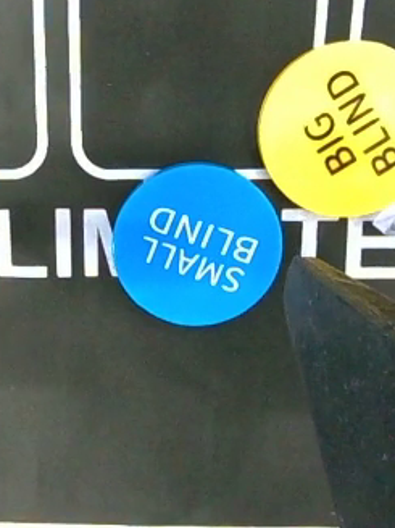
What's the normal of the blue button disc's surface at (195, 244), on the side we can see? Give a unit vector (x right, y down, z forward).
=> x=0.10, y=0.34, z=-0.94
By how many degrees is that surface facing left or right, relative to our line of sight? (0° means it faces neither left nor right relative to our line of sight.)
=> 6 degrees right.
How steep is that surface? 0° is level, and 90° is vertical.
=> 1 degree.
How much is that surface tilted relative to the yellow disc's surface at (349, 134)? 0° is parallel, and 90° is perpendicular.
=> 2 degrees.
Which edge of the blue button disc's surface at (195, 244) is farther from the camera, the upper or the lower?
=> The lower edge.
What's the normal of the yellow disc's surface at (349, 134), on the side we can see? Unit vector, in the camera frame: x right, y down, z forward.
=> x=0.07, y=0.33, z=-0.94
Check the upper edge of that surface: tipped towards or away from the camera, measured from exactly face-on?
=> Towards the camera.
